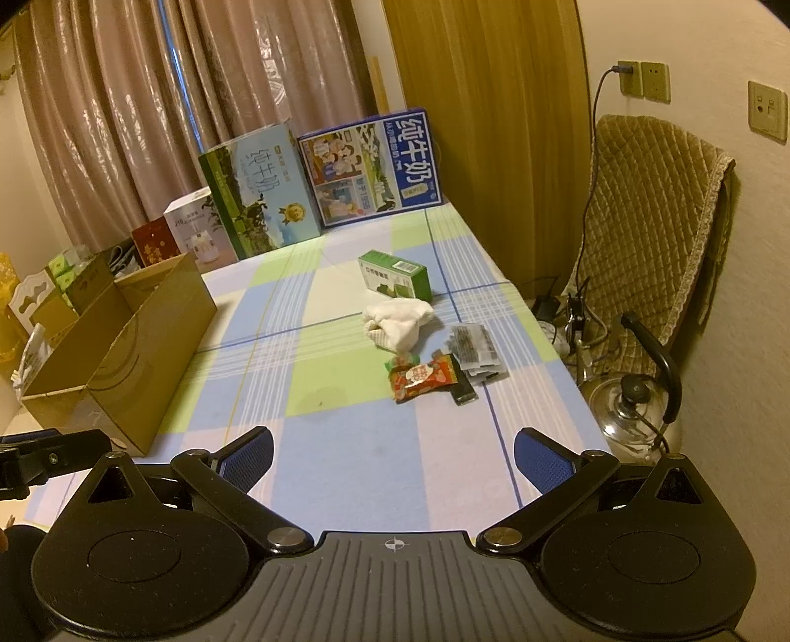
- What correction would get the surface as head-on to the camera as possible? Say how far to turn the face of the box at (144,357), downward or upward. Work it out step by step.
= Normal (right, down, forward): [0.99, -0.16, -0.06]
Result: Turn it down by 11°
